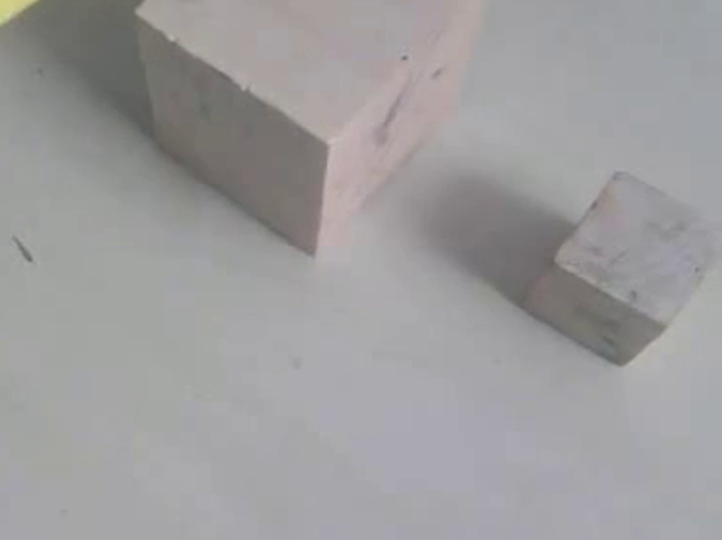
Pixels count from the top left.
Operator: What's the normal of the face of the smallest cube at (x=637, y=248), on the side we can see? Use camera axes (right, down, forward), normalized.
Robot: [0.07, -0.41, -0.91]
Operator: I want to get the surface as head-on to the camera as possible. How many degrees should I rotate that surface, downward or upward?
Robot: turn it 26° downward
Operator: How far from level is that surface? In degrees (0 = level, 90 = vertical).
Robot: 0°
